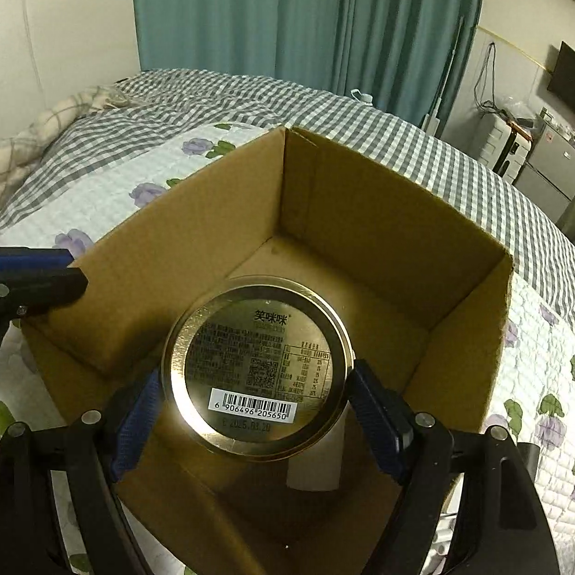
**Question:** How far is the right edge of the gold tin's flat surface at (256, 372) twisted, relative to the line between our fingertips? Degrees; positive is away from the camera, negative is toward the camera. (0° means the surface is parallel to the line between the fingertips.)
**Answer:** 2

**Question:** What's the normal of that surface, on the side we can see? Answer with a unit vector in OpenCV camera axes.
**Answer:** x=0.14, y=-0.21, z=-0.97

